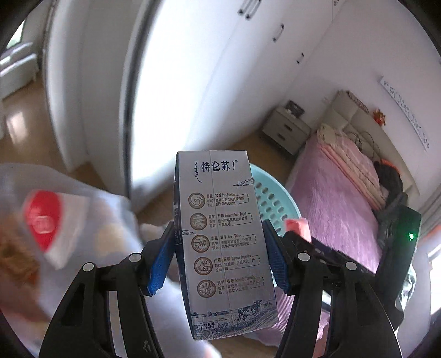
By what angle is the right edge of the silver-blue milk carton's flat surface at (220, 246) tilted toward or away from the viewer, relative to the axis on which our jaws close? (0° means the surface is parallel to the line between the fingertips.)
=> Away from the viewer by 9 degrees.
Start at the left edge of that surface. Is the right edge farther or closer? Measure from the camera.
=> Farther.
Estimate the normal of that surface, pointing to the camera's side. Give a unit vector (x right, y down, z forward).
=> (0.18, -0.41, -0.90)
